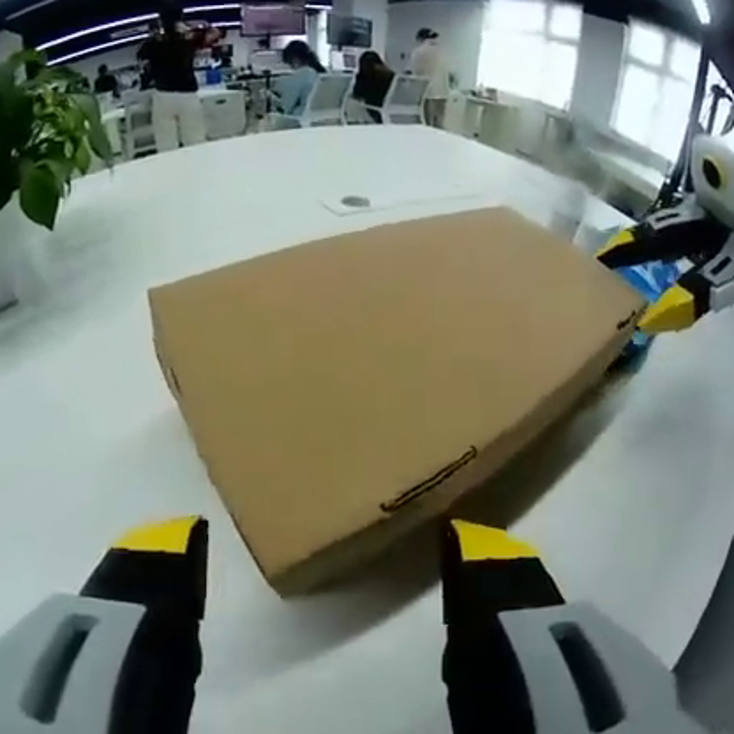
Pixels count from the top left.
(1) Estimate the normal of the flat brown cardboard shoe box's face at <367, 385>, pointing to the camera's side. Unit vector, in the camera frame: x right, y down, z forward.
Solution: x=0.13, y=-0.66, z=-0.74
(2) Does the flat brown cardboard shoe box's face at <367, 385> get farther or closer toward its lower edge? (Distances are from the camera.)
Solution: closer
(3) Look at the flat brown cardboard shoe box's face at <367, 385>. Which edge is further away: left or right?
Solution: the right edge
